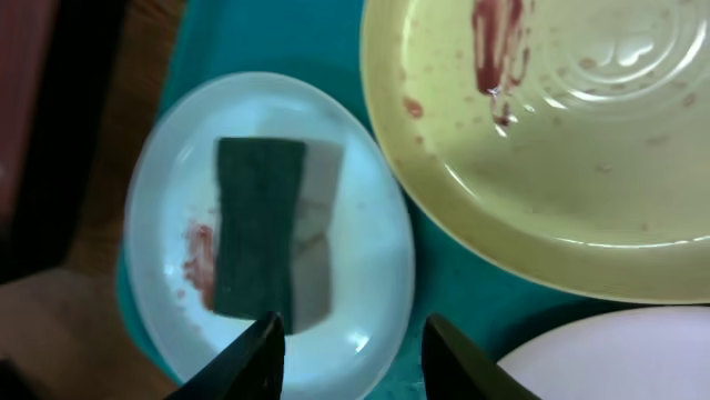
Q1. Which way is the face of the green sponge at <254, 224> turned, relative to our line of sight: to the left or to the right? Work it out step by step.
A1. Normal (right, down, forward): x=-0.38, y=0.03, z=-0.93
Result: left

